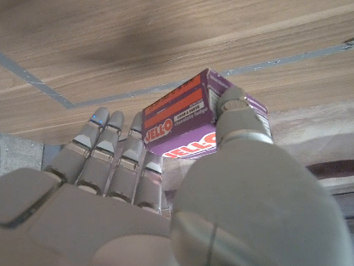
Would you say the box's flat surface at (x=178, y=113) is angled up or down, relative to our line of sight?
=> up
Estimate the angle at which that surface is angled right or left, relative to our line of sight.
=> 42° left
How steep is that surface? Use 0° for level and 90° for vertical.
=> 80°
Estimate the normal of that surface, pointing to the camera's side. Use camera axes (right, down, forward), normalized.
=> x=-0.64, y=-0.26, z=-0.72
